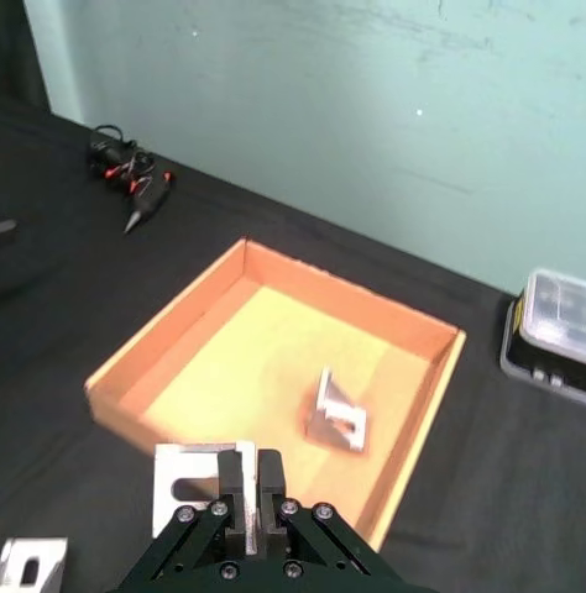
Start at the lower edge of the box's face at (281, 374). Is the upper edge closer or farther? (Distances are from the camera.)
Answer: farther
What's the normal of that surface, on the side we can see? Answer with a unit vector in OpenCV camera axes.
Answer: [0.15, -0.73, -0.66]
